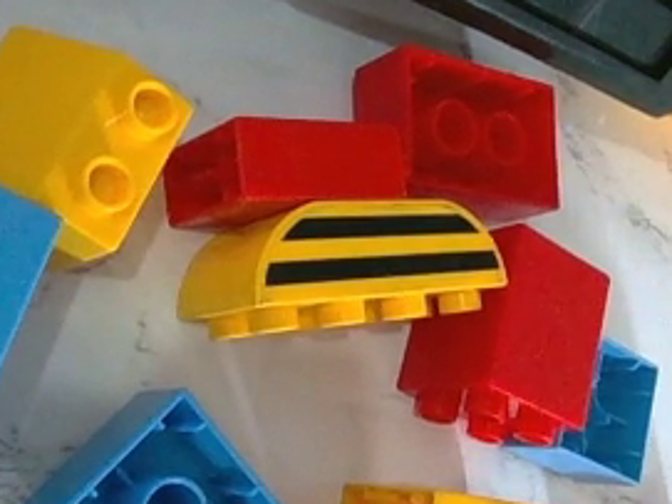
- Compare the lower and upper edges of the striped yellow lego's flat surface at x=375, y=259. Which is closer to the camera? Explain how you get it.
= Normal (right, down, forward): (0.56, -0.12, -0.82)
Result: Lower
